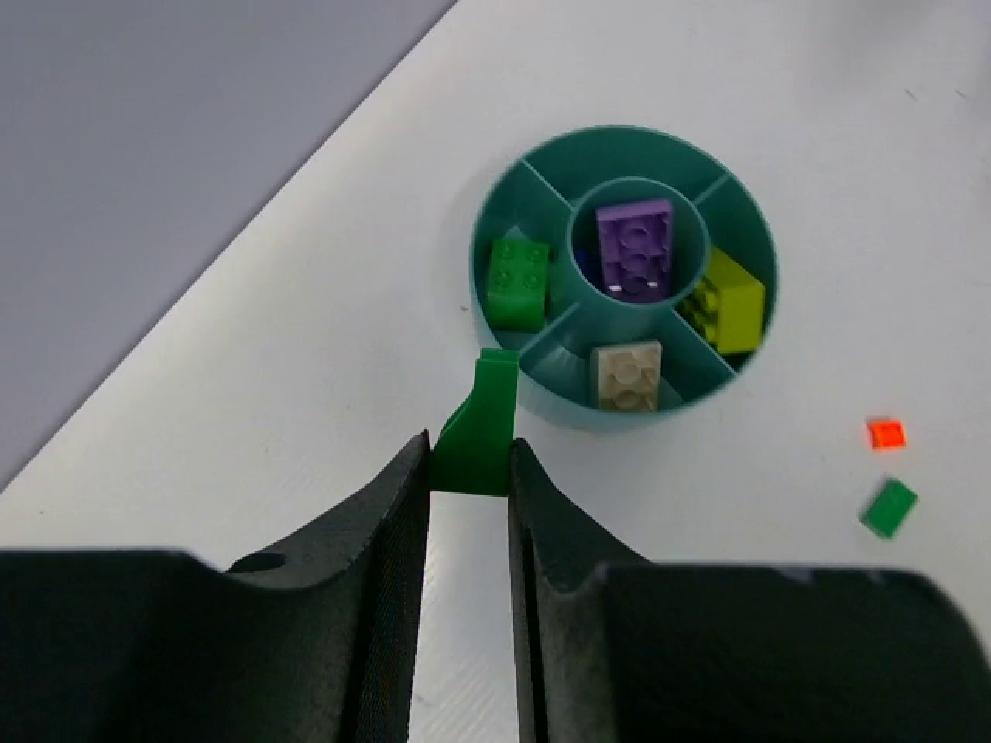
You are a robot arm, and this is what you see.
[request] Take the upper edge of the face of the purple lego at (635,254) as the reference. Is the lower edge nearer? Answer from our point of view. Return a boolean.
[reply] False
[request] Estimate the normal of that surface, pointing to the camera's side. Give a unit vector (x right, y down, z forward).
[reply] (0.01, 0.66, -0.75)
